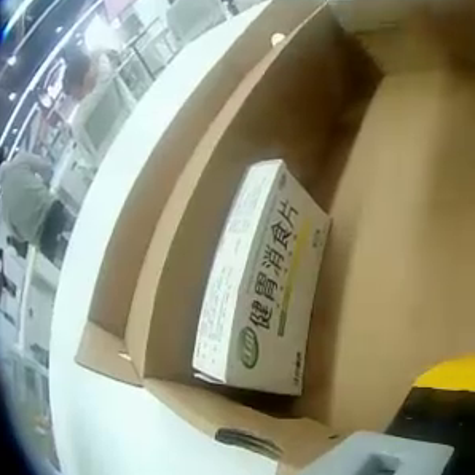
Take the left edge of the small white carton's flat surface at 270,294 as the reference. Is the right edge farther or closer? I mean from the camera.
farther
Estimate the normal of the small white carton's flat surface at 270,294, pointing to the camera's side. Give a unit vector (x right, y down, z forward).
x=0.66, y=0.01, z=-0.75
